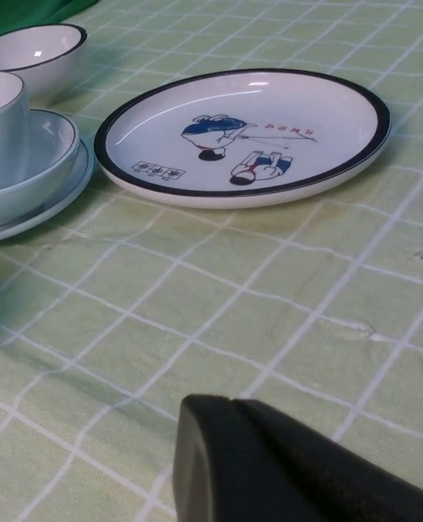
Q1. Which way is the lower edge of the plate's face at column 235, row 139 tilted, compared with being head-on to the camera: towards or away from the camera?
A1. towards the camera

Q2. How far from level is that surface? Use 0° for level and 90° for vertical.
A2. 1 deg

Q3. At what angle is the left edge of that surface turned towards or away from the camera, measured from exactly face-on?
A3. away from the camera by 5 deg

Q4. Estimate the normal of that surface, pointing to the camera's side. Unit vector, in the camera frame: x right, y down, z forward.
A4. [-0.03, -0.78, -0.62]

